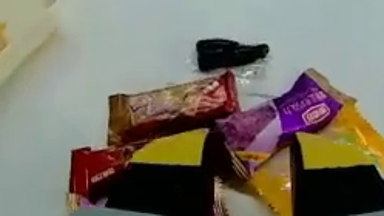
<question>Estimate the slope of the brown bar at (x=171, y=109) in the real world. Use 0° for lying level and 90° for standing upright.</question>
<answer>5°</answer>
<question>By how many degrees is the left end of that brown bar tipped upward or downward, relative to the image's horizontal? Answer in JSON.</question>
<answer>{"direction": "down", "degrees": 14}</answer>
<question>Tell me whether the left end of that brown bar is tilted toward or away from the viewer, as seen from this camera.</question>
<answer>away</answer>
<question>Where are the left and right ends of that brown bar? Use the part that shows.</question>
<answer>(x=102, y=125) and (x=239, y=91)</answer>
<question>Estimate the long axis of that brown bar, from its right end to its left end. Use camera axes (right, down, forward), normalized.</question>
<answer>[-0.96, 0.27, 0.12]</answer>
